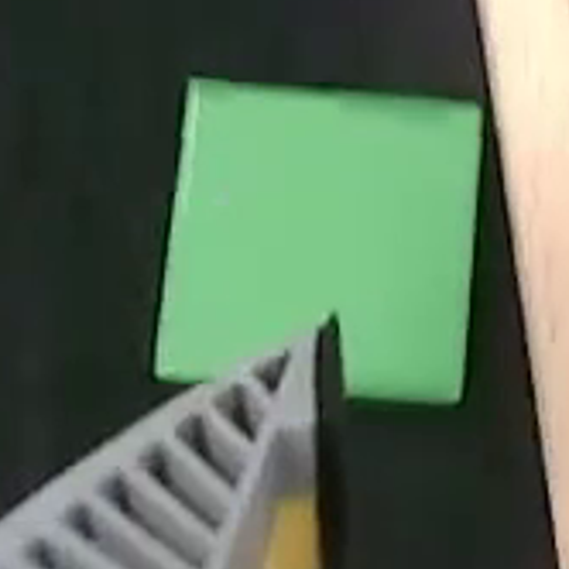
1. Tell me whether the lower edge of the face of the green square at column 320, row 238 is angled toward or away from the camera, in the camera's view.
toward
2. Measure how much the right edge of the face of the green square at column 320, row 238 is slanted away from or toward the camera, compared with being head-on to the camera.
toward by 2°
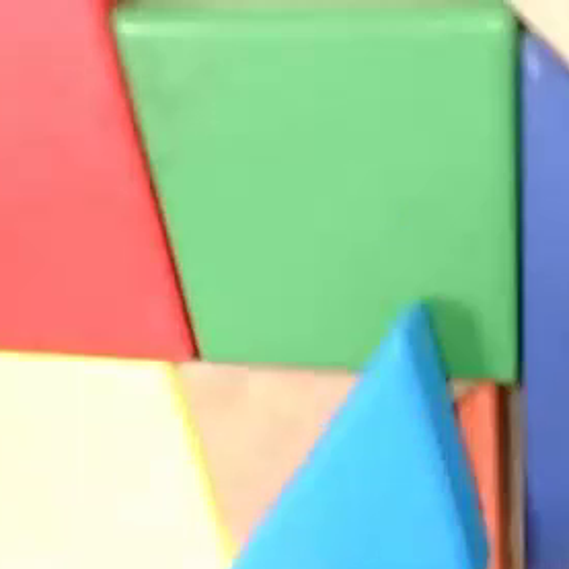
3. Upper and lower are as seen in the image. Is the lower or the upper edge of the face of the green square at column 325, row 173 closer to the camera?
upper
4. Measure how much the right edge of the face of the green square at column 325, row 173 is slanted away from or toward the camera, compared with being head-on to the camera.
toward by 18°
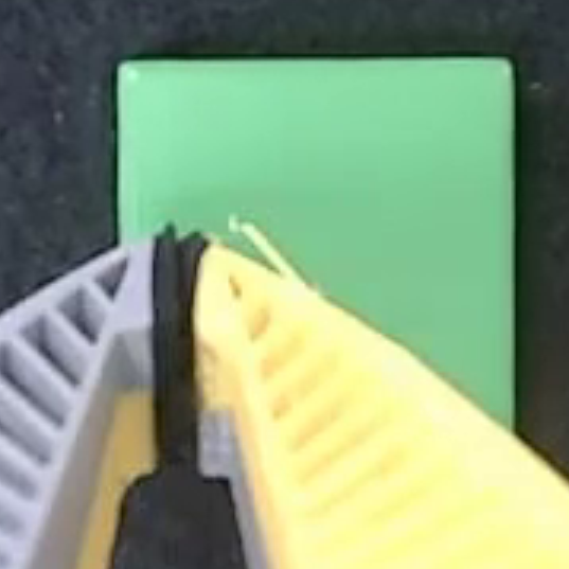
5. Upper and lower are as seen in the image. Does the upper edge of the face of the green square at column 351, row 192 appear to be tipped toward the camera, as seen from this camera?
yes
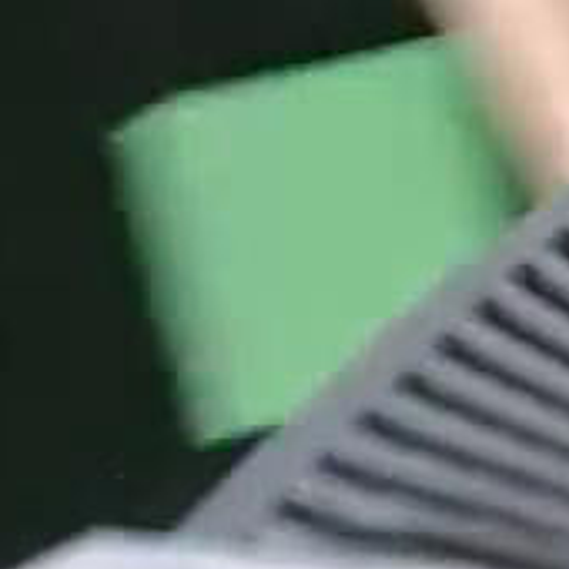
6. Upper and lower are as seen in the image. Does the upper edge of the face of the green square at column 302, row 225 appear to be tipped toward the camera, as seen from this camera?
yes
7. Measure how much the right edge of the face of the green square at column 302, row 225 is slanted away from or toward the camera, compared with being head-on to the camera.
toward by 23°
